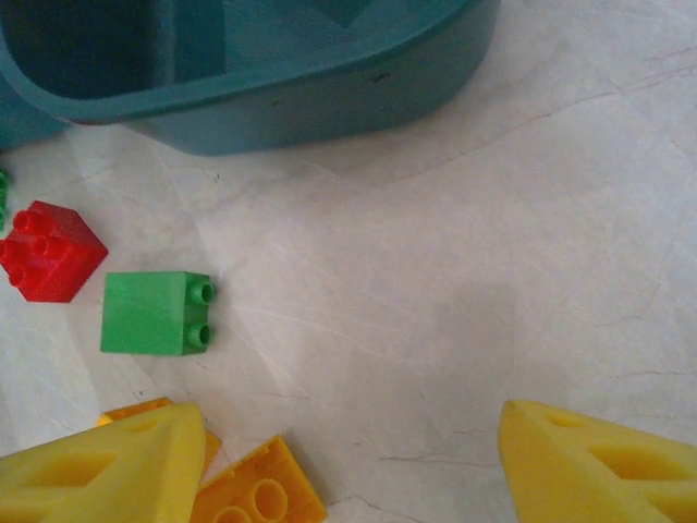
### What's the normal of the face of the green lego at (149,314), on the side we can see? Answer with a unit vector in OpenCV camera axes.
(-0.27, -0.10, -0.96)

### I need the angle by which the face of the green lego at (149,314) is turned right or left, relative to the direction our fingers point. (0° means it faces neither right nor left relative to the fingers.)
18 degrees left

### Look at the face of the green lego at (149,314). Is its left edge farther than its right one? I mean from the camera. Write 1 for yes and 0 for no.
1

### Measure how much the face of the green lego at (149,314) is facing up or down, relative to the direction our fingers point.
32 degrees up

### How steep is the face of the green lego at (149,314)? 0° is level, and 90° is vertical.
1 degree

